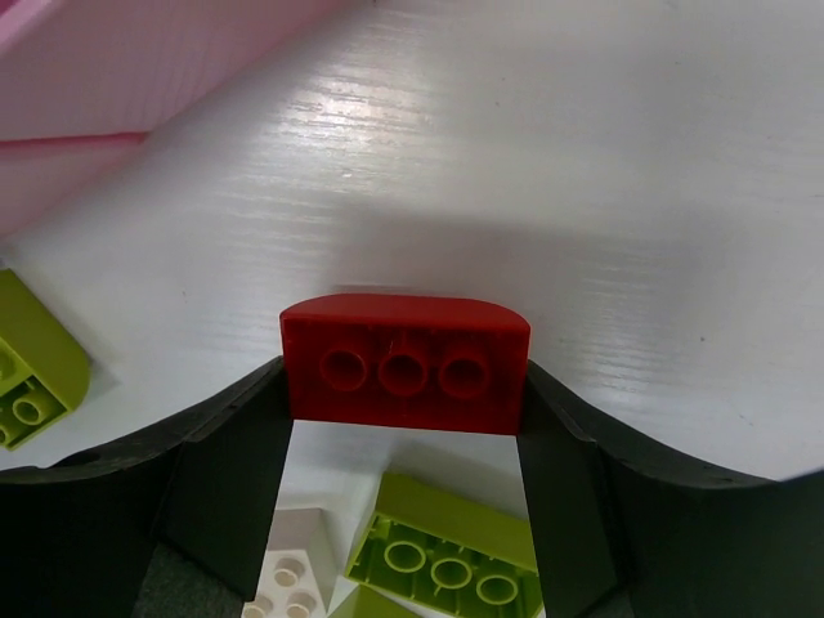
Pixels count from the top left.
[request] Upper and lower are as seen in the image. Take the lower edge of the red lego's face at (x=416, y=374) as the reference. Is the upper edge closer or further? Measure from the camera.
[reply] Closer
